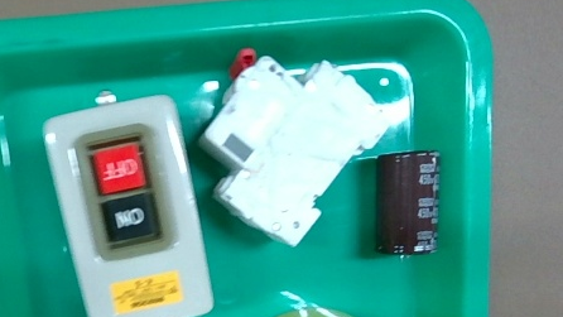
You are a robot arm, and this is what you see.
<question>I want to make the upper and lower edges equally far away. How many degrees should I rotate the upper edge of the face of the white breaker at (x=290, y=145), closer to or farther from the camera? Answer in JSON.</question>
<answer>{"turn": "closer", "degrees": 5}</answer>
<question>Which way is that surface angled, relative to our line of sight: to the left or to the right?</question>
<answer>Right</answer>
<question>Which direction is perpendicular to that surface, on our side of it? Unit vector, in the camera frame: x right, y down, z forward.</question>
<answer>x=0.28, y=-0.07, z=-0.96</answer>
